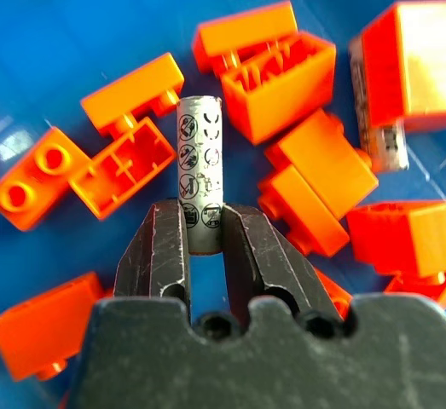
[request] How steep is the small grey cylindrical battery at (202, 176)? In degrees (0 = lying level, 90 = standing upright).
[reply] 4 deg
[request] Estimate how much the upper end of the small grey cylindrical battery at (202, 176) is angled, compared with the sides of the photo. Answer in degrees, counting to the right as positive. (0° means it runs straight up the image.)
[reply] -1
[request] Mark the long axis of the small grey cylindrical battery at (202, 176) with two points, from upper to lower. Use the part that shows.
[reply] (200, 96) and (202, 254)
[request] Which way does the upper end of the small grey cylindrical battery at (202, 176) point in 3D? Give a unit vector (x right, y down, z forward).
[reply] [-0.01, -1.00, -0.03]
